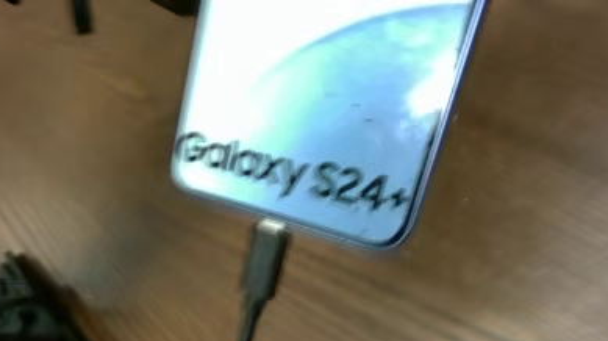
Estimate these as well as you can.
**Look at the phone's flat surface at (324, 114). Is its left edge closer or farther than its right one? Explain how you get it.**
Normal (right, down, forward): x=-0.40, y=-0.09, z=-0.91
Result: farther

